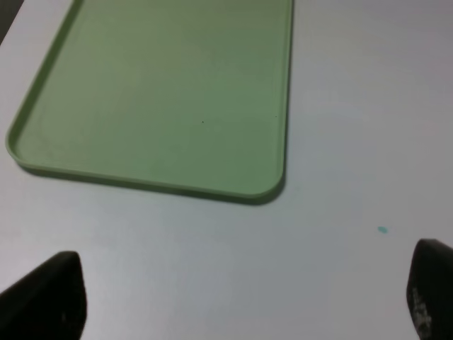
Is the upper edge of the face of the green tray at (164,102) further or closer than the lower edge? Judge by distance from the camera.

further

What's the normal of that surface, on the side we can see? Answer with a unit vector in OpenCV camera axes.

(0.06, -0.54, -0.84)

